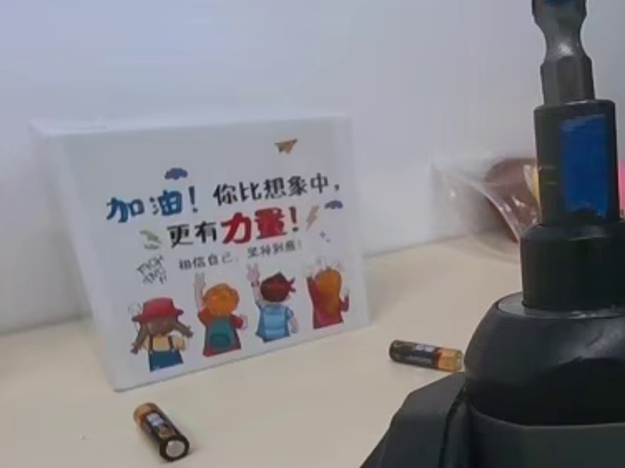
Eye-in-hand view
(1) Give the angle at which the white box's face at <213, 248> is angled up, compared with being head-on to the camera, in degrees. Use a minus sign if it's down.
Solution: -12
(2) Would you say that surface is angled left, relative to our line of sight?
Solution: no
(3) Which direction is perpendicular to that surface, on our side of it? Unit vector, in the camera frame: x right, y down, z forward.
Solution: x=0.39, y=0.18, z=-0.90
